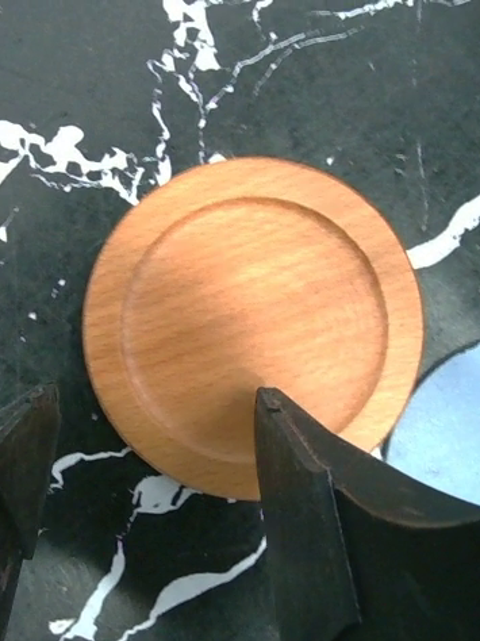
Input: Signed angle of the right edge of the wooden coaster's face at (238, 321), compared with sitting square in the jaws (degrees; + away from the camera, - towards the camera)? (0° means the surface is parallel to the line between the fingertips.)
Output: -4
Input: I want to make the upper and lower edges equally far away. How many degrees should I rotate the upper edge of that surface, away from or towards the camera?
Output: 0°.
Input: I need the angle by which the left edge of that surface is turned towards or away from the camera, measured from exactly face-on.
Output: 3° towards.
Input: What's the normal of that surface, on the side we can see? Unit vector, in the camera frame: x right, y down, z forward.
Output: x=0.05, y=0.00, z=-1.00
